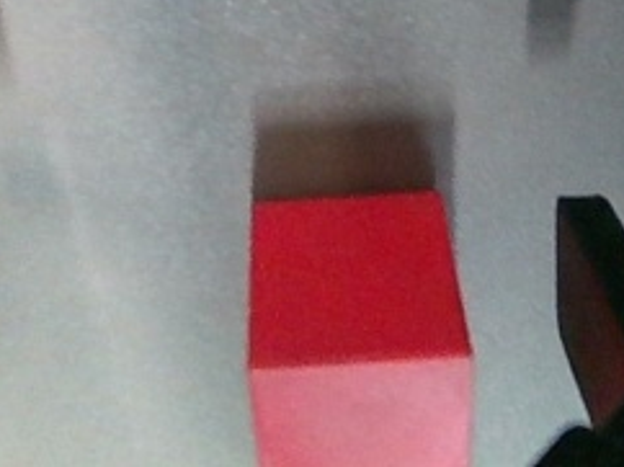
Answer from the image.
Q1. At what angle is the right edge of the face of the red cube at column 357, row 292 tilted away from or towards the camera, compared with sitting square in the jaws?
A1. 1° towards the camera

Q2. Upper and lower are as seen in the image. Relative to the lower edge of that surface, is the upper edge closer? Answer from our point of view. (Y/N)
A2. N

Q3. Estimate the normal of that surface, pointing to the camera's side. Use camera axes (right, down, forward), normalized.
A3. x=-0.04, y=-0.74, z=-0.67

